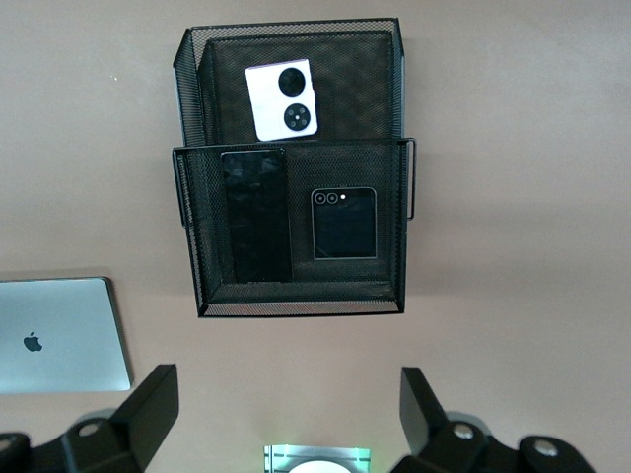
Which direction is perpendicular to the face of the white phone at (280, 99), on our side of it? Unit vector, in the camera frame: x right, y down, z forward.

(0.00, 0.43, -0.90)

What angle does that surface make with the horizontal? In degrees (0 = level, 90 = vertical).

9°

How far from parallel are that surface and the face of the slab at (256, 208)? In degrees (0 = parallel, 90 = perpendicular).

6°

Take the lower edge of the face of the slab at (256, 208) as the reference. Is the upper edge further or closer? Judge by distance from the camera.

closer

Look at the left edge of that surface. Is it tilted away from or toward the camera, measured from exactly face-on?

away

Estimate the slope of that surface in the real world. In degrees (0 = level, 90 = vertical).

5°

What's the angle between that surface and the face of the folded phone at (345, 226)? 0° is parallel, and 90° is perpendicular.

3°

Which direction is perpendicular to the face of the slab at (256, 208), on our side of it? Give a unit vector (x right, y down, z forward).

(-0.07, 0.36, -0.93)

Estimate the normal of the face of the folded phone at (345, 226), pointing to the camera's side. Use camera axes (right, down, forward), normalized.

(-0.12, 0.32, -0.94)

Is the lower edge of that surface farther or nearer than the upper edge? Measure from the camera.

farther

